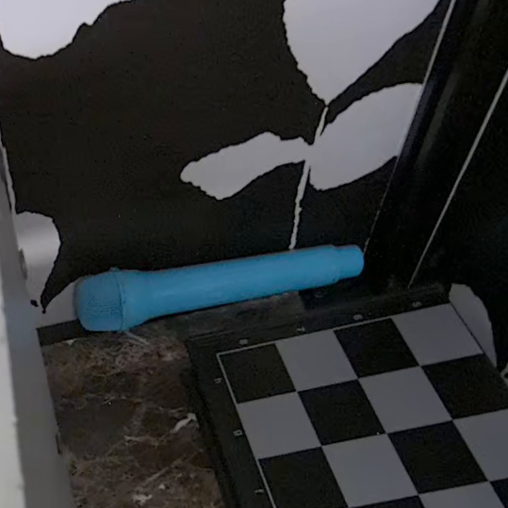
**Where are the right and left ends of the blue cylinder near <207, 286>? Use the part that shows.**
<363, 257> and <72, 311>

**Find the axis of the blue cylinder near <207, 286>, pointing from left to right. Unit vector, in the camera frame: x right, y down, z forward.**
[0.89, -0.14, 0.43]

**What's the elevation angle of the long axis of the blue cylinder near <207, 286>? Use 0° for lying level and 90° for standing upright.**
8°.

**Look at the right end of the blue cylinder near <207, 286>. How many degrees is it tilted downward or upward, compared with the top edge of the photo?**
Up by 10°.

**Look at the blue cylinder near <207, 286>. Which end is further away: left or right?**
Right.

